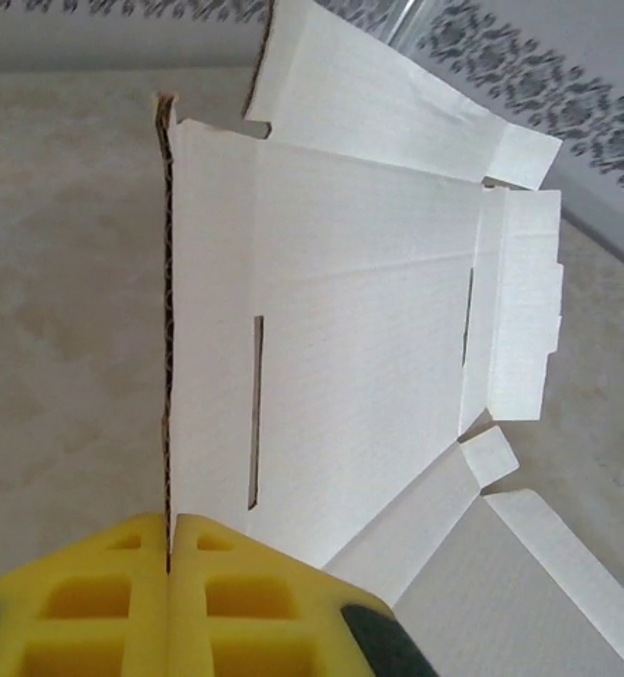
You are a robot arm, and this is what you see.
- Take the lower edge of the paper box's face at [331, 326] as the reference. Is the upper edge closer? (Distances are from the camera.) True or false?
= true
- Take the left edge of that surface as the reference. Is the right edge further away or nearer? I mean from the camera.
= further away
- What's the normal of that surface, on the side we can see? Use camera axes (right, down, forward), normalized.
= x=0.88, y=0.15, z=-0.45
